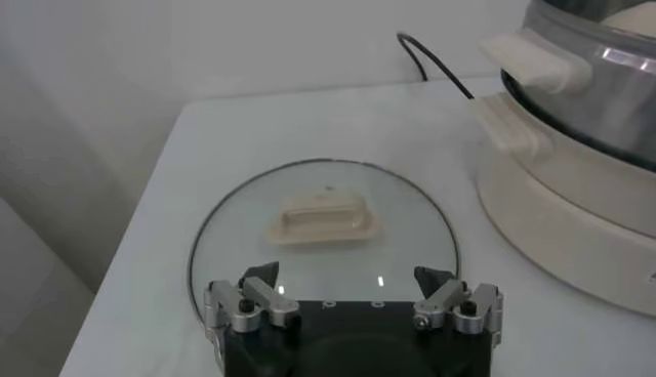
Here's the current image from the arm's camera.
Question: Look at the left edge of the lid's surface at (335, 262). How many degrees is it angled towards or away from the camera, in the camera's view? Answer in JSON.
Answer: {"direction": "away", "degrees": 1}

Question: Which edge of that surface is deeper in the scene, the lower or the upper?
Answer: The upper edge.

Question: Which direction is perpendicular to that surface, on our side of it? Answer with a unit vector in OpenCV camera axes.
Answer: x=-0.04, y=-0.71, z=-0.70

